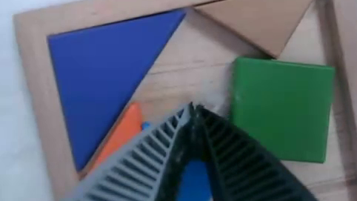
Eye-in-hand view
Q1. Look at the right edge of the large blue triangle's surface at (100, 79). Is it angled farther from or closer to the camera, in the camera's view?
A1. closer

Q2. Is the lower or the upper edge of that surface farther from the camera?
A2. lower

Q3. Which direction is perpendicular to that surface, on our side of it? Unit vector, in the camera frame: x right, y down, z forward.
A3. (-0.08, 0.21, -0.98)

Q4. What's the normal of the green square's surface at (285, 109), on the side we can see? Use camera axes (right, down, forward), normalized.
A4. (-0.05, 0.20, -0.98)

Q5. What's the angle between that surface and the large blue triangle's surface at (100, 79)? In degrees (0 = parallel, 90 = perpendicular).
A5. 2°

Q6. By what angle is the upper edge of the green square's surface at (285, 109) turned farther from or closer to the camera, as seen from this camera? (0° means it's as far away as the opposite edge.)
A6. closer by 13°

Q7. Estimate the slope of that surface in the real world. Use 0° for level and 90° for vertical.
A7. 0°

